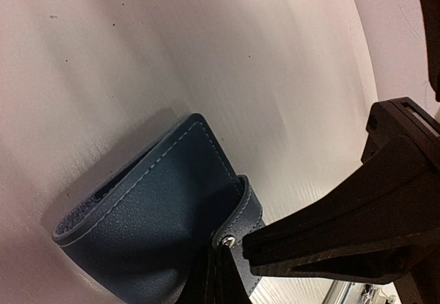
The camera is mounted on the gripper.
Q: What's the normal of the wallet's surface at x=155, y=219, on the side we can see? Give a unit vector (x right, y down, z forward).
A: x=0.66, y=0.04, z=-0.75
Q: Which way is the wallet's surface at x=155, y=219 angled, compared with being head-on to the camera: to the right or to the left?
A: Right
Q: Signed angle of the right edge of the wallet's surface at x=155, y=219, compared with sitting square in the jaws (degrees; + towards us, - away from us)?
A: -40
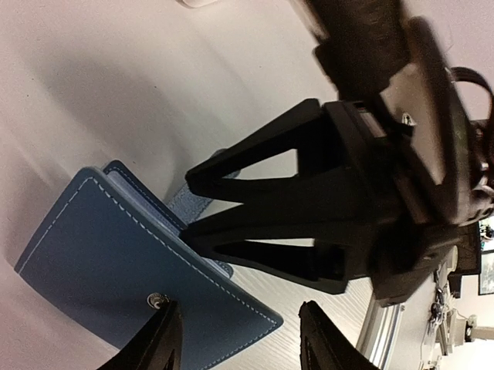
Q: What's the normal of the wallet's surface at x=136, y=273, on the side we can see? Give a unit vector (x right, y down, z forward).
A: x=0.12, y=0.33, z=-0.94
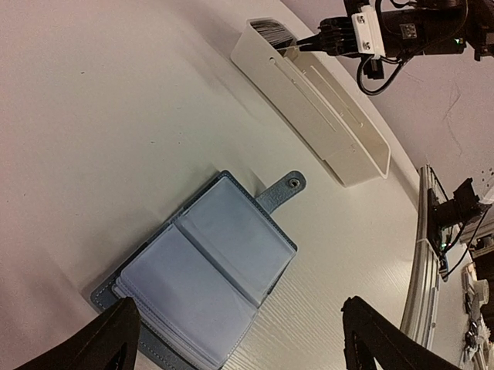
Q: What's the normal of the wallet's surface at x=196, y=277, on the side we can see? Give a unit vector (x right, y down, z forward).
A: x=0.57, y=-0.42, z=-0.70
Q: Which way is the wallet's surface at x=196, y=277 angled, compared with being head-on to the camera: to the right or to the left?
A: Right
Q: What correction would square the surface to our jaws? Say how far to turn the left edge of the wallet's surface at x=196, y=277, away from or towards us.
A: Turn it away from us by 34°
